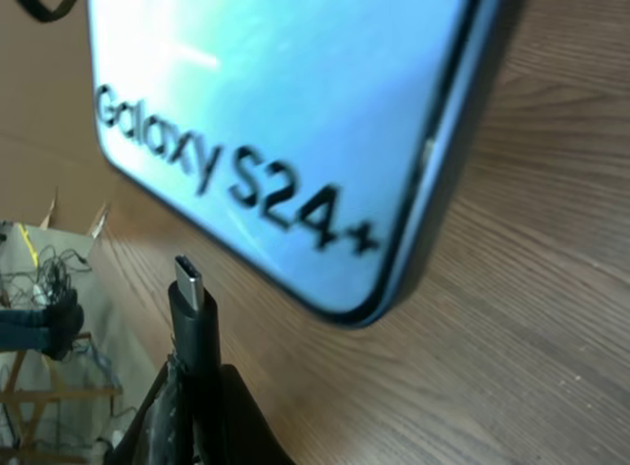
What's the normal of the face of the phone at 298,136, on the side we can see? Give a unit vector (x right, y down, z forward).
[-0.62, 0.27, -0.74]
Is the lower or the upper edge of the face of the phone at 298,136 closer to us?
the upper edge
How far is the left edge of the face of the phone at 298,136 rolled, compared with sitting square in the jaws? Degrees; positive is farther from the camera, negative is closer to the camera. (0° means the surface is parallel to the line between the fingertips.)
51
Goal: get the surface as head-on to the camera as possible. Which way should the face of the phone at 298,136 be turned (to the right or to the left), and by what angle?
turn it 41° to the right
